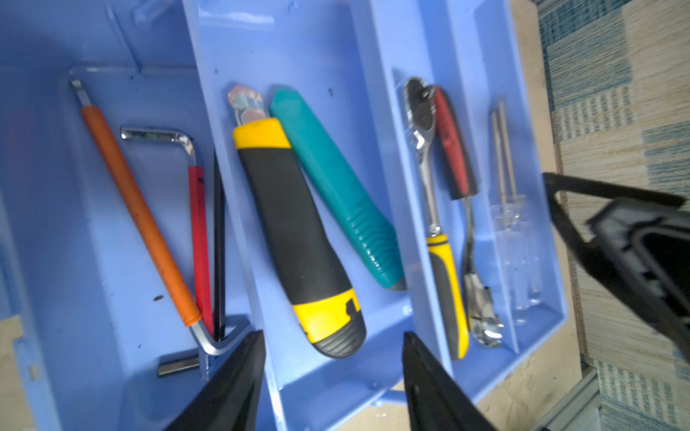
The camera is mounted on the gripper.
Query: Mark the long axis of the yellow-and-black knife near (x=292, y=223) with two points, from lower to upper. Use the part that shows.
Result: (x=345, y=357) and (x=238, y=85)
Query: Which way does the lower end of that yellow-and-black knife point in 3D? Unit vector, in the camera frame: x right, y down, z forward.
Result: [0.38, 0.92, 0.09]
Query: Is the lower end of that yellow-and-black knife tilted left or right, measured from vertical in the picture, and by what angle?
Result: 21° right.
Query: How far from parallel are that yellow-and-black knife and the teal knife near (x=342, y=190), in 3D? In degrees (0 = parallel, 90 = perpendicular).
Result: 14°.
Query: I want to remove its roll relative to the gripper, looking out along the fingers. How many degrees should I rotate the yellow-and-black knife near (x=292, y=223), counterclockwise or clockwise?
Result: Turn it 24° clockwise.
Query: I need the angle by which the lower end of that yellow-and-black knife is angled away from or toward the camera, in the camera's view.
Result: 2° away from the camera.
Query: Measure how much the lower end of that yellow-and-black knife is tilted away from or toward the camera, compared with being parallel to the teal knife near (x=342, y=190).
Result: 4° toward the camera.
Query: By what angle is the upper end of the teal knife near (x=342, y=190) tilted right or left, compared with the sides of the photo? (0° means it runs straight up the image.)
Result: 32° left.
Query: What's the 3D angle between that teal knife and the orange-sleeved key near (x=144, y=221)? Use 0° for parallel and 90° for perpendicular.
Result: 12°.
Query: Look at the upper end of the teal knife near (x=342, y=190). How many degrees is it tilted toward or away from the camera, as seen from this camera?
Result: 8° toward the camera.
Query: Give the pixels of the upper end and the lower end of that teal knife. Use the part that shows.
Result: (x=278, y=89) and (x=402, y=287)
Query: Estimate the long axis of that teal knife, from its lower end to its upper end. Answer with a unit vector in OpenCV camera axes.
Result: [-0.55, -0.81, -0.20]
